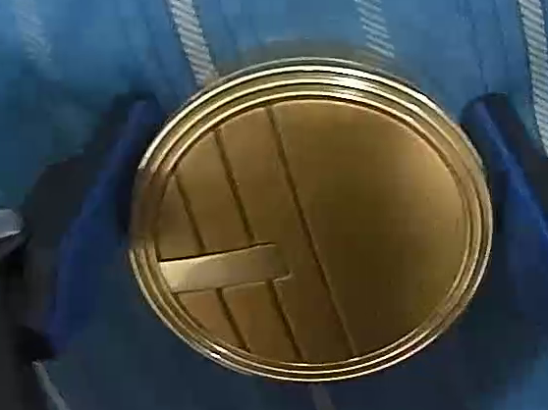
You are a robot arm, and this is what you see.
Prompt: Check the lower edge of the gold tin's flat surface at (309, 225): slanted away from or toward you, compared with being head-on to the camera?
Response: away from me

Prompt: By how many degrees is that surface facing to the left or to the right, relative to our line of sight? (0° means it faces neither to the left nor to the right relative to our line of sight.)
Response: to the left by 1 degree

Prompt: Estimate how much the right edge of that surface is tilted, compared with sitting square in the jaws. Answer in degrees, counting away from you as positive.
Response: -2

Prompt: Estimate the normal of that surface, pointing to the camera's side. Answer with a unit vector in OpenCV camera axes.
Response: x=-0.08, y=0.33, z=-0.94

